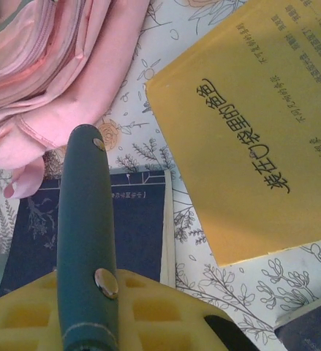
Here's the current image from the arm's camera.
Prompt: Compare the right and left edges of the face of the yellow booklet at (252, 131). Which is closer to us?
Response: right

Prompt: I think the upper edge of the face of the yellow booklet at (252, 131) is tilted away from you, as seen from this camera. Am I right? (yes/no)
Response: yes

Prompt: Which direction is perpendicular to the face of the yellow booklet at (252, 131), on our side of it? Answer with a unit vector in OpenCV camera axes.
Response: (-0.47, -0.08, -0.88)

